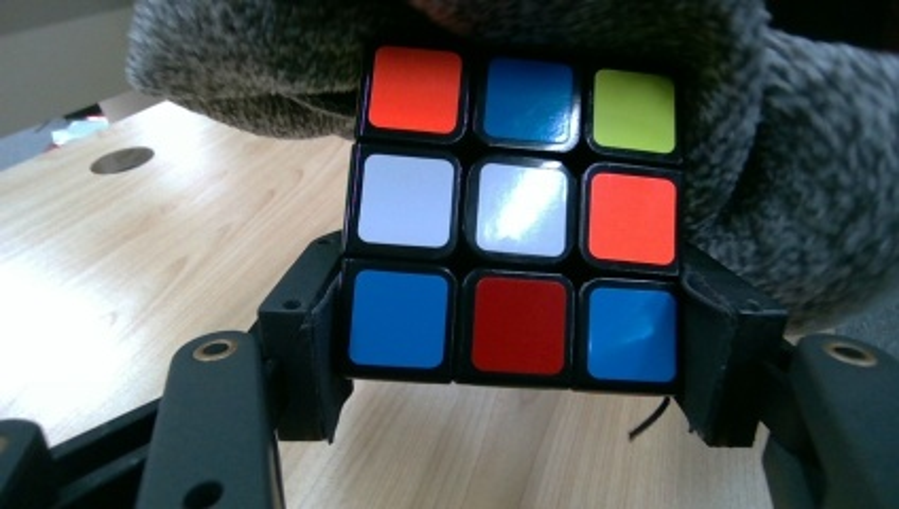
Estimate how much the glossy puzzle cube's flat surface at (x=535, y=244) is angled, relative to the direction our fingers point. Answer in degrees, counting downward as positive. -23
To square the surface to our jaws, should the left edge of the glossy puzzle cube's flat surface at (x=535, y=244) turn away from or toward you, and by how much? Turn it away from me by 2°.
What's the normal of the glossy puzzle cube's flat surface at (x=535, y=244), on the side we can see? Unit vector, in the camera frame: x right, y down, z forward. x=0.03, y=-0.08, z=-1.00
